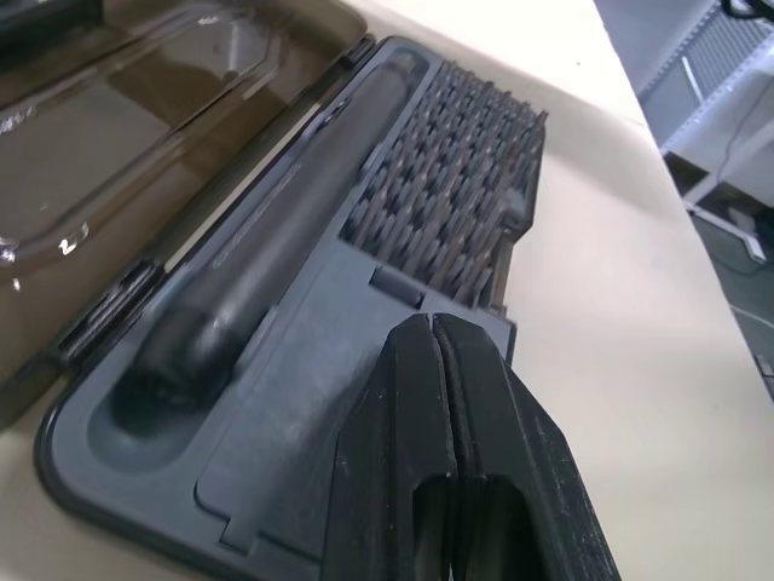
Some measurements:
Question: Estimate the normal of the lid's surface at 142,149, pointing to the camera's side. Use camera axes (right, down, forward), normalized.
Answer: (0.38, -0.56, -0.74)

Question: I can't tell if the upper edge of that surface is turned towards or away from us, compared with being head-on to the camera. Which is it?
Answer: away from us

